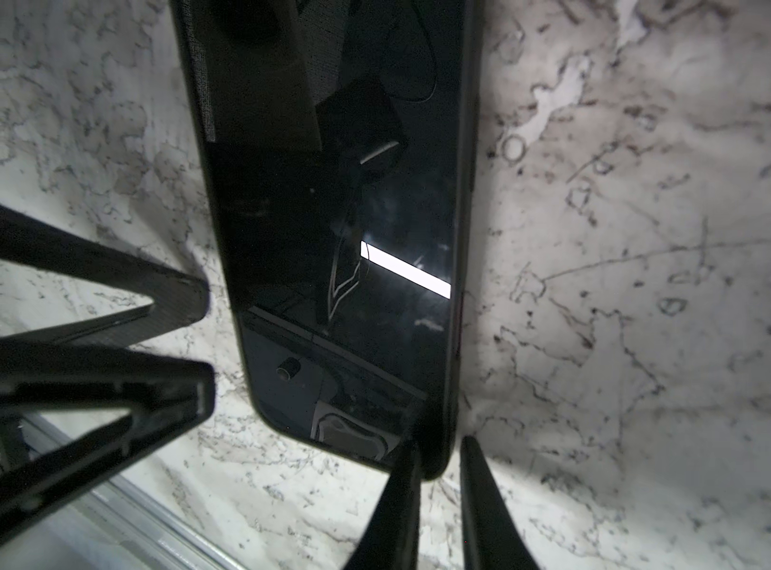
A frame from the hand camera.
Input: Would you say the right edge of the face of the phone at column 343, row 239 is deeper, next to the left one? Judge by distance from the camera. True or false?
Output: false
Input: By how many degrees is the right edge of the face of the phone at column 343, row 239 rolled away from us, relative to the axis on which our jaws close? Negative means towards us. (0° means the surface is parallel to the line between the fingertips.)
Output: -16
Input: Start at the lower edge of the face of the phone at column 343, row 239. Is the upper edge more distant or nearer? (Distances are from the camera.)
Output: nearer
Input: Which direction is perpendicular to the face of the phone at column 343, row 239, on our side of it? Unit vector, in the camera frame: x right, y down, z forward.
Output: [-0.42, 0.32, -0.85]
